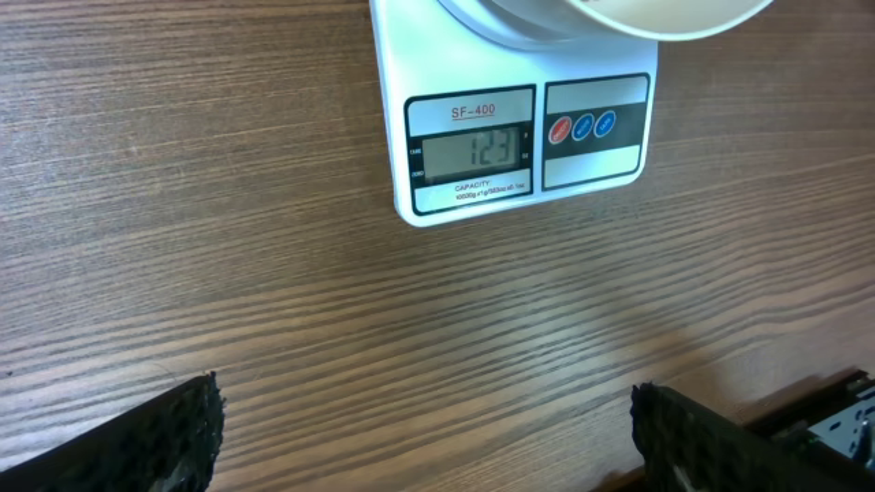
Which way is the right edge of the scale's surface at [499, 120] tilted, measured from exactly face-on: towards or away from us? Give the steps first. Normal (right, down, forward): x=0.37, y=0.35, z=-0.86
Result: Away
